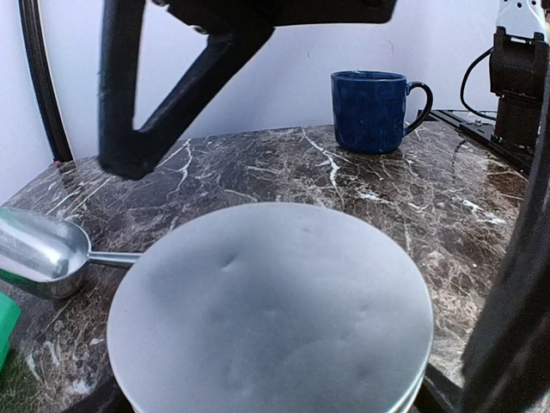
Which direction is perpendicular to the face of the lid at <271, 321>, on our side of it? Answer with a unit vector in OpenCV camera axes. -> [-0.09, -0.79, -0.60]
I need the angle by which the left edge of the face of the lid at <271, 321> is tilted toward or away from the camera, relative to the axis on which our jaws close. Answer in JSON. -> {"direction": "away", "degrees": 4}
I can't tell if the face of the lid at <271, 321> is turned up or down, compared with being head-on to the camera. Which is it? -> Up
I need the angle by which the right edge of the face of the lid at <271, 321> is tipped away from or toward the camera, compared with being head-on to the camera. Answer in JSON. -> {"direction": "toward", "degrees": 6}
